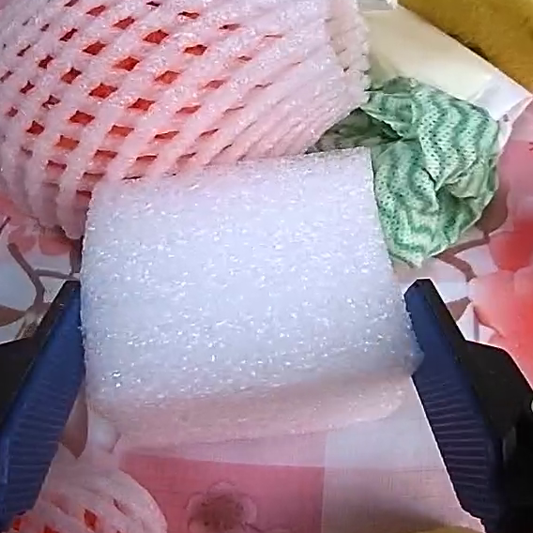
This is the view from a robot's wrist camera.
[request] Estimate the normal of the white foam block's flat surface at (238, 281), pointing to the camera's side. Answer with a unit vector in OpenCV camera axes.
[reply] x=-0.02, y=-0.39, z=-0.92
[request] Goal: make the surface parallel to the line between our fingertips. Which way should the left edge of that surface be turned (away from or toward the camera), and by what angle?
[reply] turn it toward the camera by 3 deg
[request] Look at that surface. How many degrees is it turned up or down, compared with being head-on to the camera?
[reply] up by 22 deg
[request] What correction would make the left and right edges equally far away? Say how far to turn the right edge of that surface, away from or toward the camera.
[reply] turn it away from the camera by 4 deg
